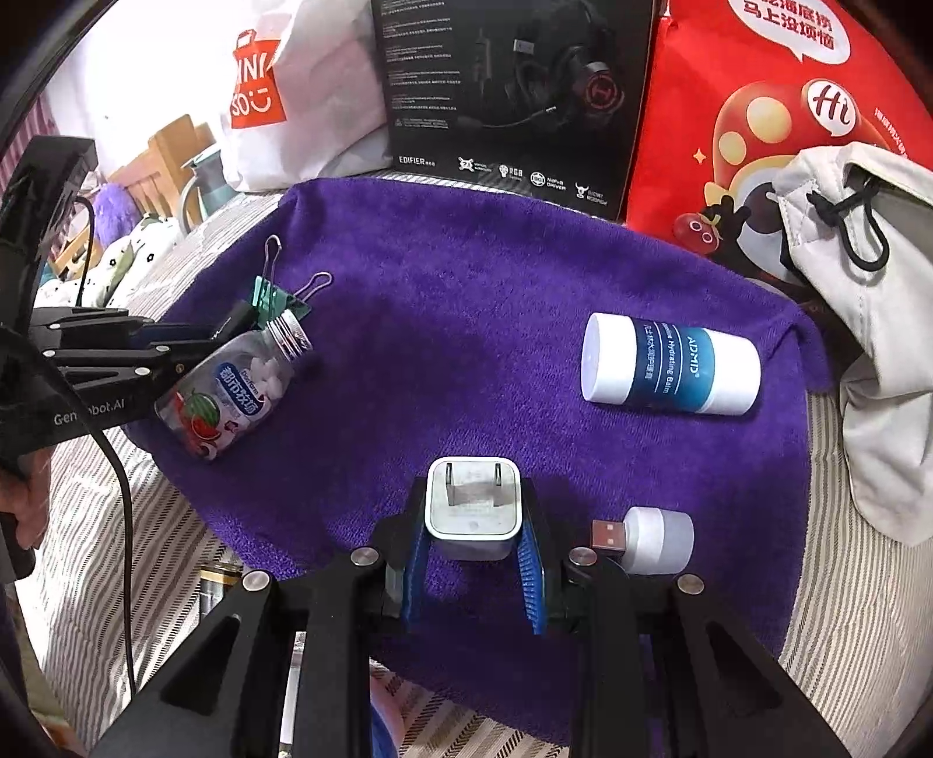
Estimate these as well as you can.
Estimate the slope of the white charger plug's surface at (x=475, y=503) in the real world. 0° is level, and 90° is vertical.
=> 5 degrees.
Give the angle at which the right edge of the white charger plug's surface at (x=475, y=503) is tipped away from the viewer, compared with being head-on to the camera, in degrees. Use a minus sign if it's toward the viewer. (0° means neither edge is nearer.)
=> -2
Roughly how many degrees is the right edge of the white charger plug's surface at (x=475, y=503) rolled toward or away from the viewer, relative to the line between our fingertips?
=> Toward by 2 degrees.
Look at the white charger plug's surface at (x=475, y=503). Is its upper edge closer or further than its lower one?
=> Further.
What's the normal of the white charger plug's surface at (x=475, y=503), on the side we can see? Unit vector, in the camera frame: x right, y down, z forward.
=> [-0.05, -0.62, -0.79]
